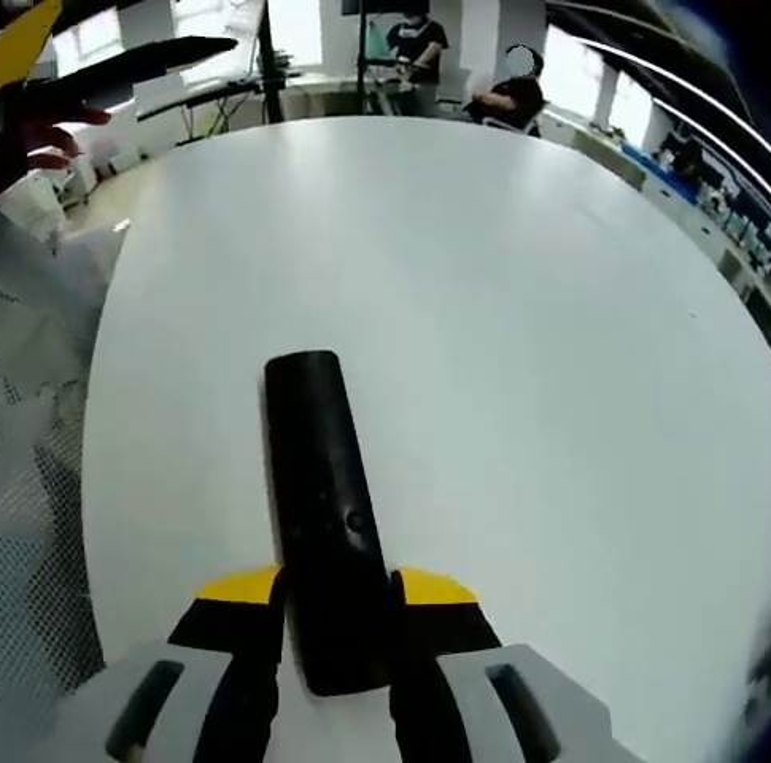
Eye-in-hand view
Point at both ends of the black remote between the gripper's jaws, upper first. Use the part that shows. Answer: (303, 352) and (353, 693)
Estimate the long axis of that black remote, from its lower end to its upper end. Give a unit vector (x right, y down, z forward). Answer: [-0.22, -0.83, 0.52]
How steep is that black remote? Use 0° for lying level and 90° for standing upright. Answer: 0 degrees
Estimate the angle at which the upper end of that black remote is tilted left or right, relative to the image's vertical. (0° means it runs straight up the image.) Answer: 8 degrees left
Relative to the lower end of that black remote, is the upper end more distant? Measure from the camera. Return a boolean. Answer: true
